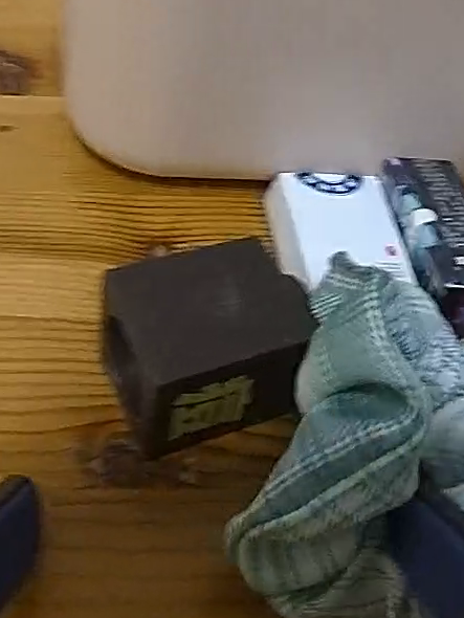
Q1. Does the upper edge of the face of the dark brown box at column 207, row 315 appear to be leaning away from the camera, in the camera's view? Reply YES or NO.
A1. YES

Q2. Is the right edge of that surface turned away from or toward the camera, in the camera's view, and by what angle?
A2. 10° away

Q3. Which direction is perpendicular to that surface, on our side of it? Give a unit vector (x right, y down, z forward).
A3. x=0.16, y=-0.62, z=-0.77

